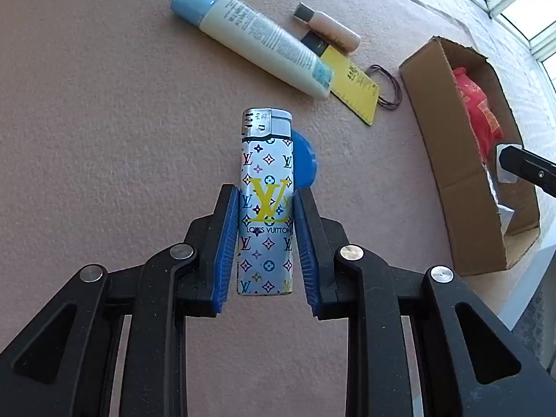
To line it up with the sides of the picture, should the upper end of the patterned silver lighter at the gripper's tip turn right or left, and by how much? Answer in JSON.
{"turn": "left", "degrees": 3}
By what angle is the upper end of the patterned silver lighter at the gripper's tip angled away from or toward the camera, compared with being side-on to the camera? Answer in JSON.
{"direction": "away", "degrees": 7}
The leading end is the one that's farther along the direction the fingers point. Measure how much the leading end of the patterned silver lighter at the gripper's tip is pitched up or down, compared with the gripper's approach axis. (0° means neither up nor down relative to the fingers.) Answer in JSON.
{"direction": "up", "degrees": 52}
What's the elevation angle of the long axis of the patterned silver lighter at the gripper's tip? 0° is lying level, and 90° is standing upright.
6 degrees
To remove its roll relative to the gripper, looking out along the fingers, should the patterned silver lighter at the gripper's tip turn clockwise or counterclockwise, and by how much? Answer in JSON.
{"turn": "counterclockwise", "degrees": 4}
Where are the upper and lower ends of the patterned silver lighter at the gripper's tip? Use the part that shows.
column 271, row 108 and column 262, row 296
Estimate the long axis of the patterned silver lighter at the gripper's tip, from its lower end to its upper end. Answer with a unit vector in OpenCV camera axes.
(0.04, -1.00, 0.09)
